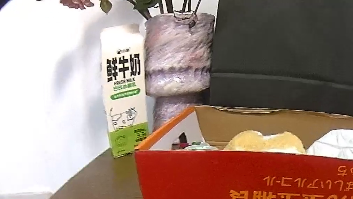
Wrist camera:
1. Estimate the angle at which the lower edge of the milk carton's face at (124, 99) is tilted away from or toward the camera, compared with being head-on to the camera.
away by 4°
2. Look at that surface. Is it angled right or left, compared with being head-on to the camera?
right
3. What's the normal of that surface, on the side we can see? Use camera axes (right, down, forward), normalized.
[0.33, 0.08, -0.94]
